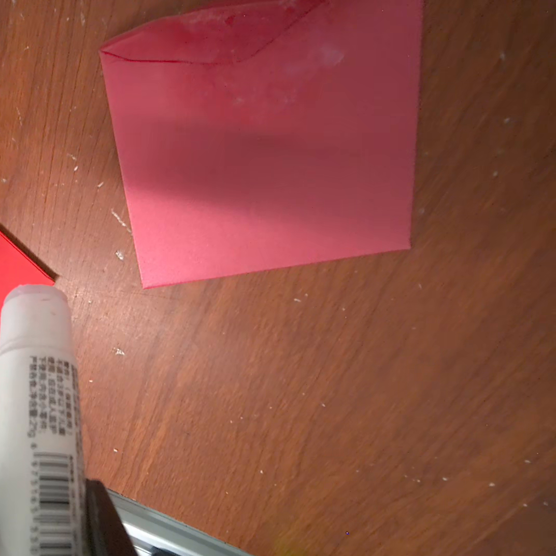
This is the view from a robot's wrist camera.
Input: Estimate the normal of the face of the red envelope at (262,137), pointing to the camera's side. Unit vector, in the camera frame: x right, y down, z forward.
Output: [0.22, 0.31, -0.92]
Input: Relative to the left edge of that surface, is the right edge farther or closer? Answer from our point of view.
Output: Farther
